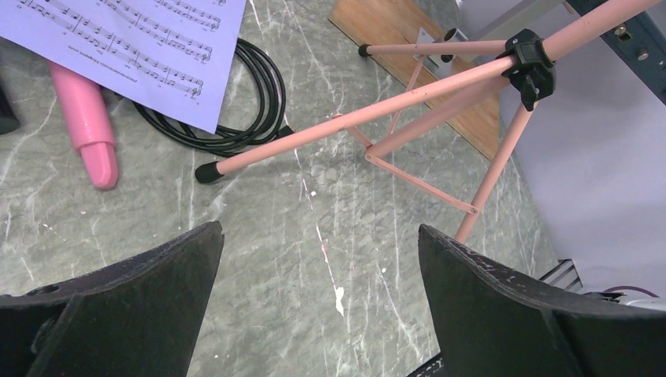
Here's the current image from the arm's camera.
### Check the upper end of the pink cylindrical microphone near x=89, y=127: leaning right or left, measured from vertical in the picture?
Left

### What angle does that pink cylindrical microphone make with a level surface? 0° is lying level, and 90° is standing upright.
8 degrees

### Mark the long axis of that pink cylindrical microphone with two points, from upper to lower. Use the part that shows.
x=68, y=60 and x=107, y=188

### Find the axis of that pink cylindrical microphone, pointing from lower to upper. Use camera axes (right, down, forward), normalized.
x=-0.28, y=-0.96, z=-0.01

